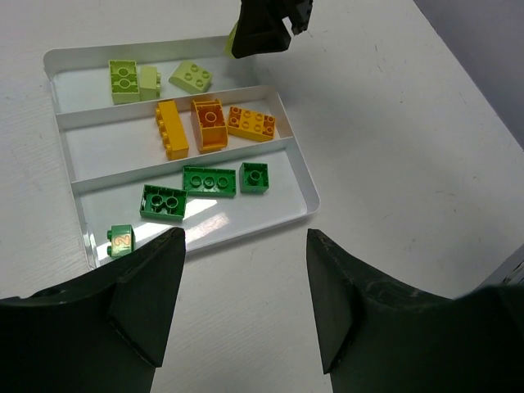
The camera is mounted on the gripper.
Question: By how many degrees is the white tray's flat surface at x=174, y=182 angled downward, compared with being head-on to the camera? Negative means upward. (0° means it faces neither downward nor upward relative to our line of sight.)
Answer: -20

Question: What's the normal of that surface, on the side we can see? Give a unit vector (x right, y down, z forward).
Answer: [0.29, -0.30, -0.91]

